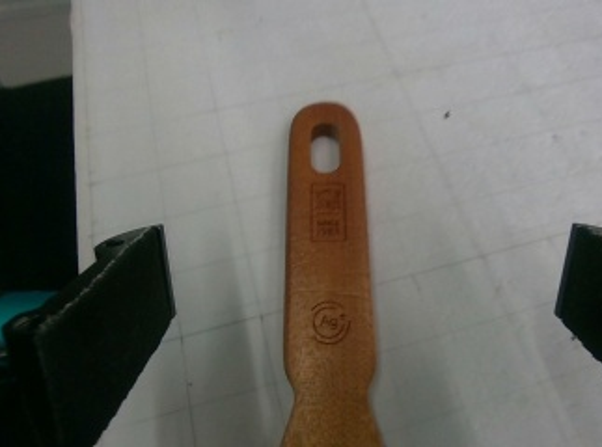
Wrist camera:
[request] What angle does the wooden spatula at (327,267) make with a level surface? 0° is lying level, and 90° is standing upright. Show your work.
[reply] Ends: lower (327,446); upper (328,103)
Axis, upper to lower (right, down, forward): x=-0.03, y=0.89, z=-0.45
Up: x=-0.02, y=-0.42, z=-0.91
Result: 2 degrees.
